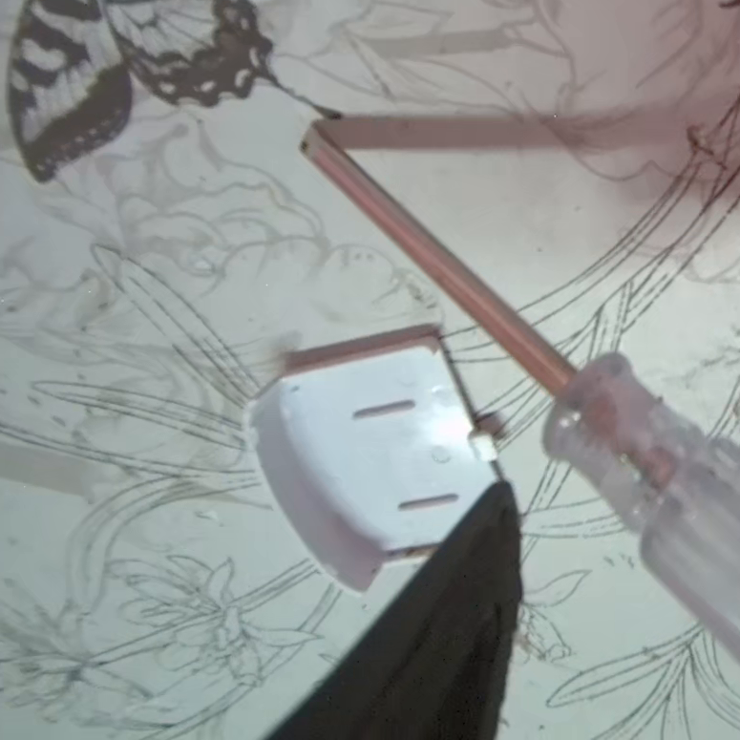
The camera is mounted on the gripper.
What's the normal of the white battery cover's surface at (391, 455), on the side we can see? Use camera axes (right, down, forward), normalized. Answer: [-0.47, 0.57, -0.67]
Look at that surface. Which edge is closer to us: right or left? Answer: The right edge
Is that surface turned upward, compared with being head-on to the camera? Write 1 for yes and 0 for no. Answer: 0
